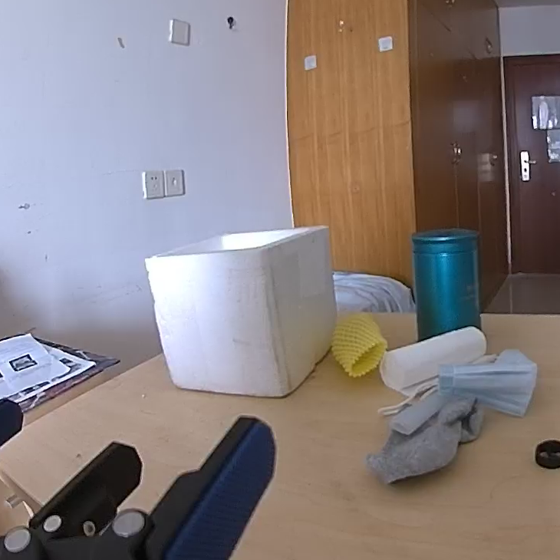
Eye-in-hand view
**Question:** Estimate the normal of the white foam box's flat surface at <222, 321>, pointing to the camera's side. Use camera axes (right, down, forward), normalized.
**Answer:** [-0.46, 0.23, -0.86]

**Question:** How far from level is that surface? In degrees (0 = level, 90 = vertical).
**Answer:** 90 degrees

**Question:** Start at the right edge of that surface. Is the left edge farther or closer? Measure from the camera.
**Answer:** Farther

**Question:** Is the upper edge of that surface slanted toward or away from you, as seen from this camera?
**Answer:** Toward me

